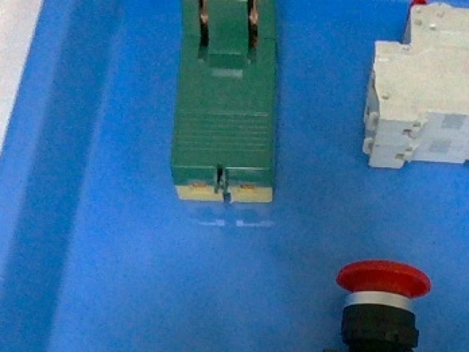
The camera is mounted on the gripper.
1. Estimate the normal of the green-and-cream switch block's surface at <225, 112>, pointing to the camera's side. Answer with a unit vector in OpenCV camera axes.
x=-0.08, y=-0.49, z=-0.87
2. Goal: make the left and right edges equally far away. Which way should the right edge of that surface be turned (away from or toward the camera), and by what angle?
turn it 6 degrees away from the camera
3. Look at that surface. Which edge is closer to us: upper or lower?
lower
